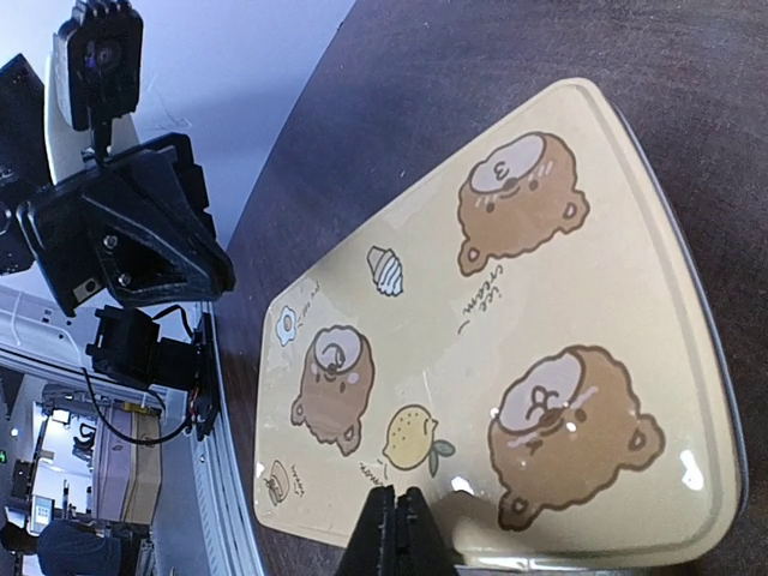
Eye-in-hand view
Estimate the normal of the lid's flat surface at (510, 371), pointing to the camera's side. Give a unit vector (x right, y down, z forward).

x=-0.78, y=-0.26, z=-0.56

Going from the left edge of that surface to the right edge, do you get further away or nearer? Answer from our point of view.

nearer

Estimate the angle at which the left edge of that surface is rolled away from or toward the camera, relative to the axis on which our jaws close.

50° away

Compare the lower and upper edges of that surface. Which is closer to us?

lower

